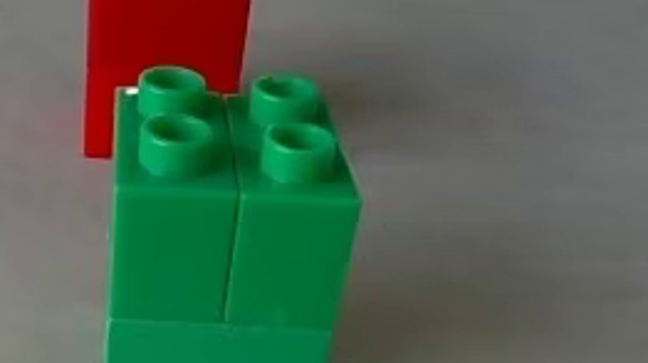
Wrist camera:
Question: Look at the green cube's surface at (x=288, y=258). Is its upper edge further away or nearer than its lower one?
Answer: Nearer.

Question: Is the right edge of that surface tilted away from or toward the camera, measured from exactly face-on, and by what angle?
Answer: 7° away from the camera.

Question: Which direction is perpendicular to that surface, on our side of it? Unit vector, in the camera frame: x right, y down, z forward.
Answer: x=0.13, y=0.50, z=-0.86

